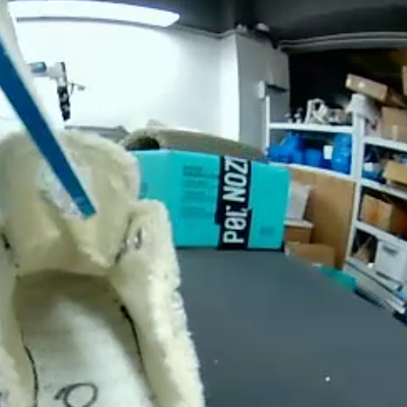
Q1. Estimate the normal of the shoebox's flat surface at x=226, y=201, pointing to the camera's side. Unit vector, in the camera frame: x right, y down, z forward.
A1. (0.49, 0.14, -0.86)

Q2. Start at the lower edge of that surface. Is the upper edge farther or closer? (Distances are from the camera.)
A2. Closer.

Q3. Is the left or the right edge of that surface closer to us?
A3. The left edge.

